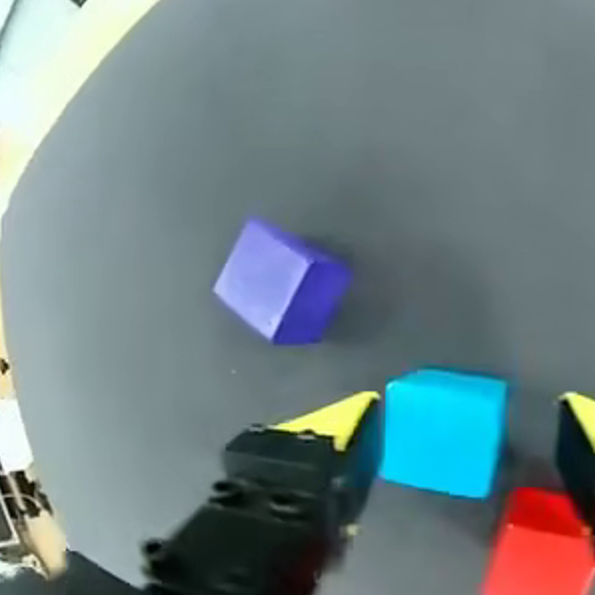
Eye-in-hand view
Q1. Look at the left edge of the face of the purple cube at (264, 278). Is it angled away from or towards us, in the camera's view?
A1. Away from us

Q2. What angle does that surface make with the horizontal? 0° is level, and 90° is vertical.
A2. 1 degree

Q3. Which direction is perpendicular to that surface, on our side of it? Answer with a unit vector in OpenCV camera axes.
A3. x=-0.52, y=-0.08, z=-0.85

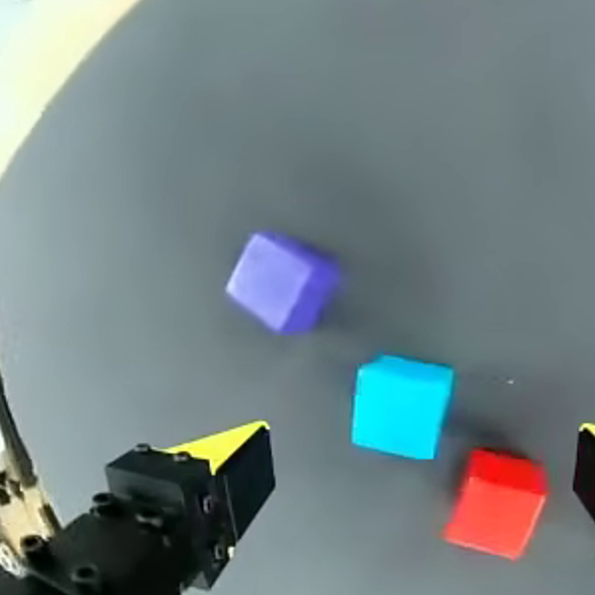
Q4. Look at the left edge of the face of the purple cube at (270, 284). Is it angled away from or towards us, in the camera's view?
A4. Away from us

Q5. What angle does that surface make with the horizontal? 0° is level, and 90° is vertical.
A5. 1 degree

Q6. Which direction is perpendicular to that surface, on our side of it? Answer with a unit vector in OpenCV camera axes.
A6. x=-0.45, y=0.00, z=-0.89

